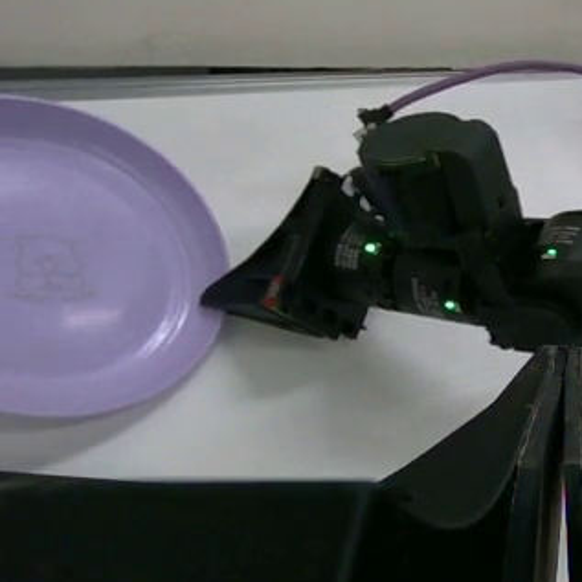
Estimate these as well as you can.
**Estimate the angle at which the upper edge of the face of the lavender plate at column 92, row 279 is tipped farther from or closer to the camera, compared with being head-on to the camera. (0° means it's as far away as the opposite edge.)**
25 degrees farther from the camera.

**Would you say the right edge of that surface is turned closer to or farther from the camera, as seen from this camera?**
Farther from the camera.

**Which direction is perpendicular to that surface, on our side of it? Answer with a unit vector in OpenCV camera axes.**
x=0.33, y=-0.41, z=-0.85

